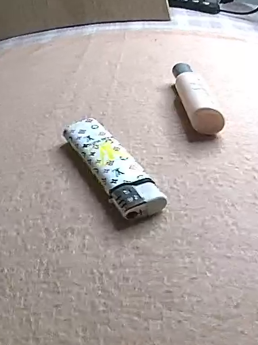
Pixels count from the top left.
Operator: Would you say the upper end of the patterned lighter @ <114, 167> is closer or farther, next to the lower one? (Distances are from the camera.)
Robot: Farther.
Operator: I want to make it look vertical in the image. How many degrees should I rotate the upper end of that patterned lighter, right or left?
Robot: Turn it 38° right.
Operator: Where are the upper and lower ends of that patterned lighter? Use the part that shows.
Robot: <75, 120> and <150, 217>
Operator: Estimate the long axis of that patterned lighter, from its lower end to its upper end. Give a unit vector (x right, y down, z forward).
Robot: x=-0.43, y=-0.58, z=0.69
